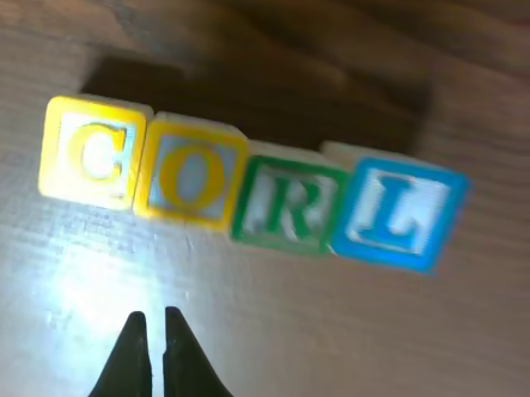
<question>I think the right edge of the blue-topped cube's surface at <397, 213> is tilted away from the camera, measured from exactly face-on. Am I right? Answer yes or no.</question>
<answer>yes</answer>
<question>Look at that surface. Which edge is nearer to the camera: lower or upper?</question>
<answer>upper</answer>
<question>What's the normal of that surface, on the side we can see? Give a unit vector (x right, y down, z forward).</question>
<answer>(0.20, 0.27, -0.94)</answer>
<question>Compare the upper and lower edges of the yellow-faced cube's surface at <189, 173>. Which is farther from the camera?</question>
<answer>lower</answer>
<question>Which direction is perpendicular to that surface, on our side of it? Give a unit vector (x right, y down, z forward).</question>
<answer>(0.19, 0.27, -0.95)</answer>
